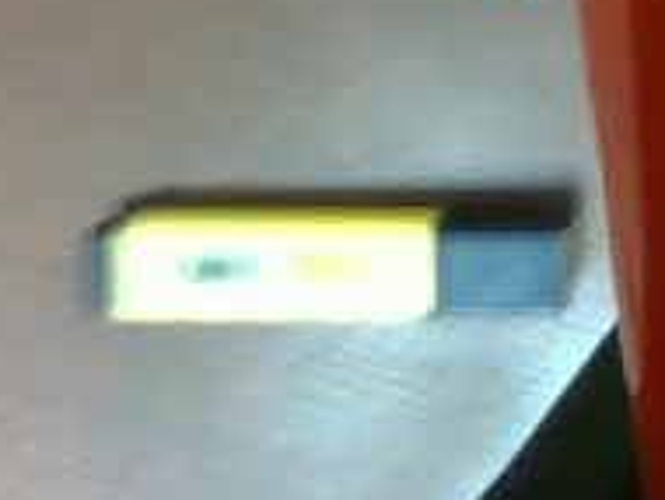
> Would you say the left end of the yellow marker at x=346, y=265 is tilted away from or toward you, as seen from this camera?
Away from me
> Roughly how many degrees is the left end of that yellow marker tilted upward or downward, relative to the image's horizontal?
0°
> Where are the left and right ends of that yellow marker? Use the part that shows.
x=95, y=265 and x=566, y=264
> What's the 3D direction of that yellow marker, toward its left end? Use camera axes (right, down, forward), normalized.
[-0.95, -0.05, 0.32]
